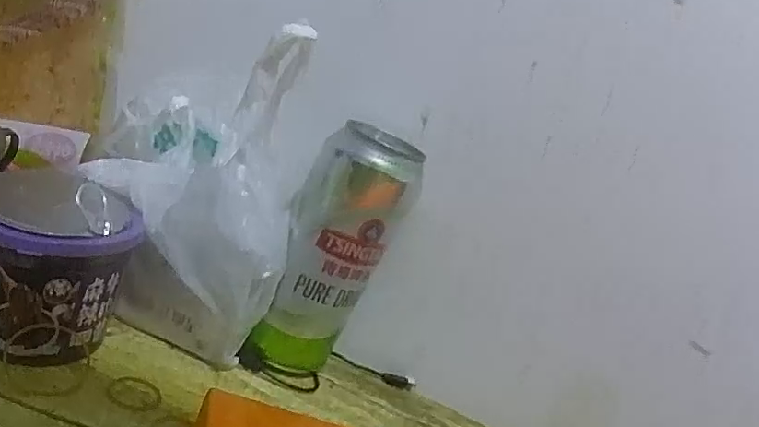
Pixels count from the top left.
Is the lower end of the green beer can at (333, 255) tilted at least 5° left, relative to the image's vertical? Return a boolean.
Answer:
true
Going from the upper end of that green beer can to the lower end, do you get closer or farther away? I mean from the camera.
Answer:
farther away
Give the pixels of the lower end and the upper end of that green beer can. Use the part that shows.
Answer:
(279, 379) and (390, 133)
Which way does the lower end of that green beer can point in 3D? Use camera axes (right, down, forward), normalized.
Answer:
[-0.41, 0.89, 0.21]
